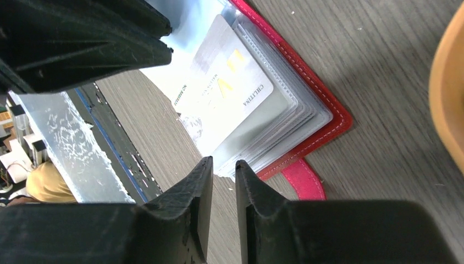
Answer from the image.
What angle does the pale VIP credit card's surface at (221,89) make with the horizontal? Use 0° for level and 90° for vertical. 5°
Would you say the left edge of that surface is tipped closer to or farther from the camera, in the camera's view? farther
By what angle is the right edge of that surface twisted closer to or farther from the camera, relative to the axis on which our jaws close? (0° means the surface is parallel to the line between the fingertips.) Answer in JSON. {"direction": "closer", "degrees": 43}
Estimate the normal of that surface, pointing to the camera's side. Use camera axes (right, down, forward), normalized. [-0.66, 0.32, -0.68]
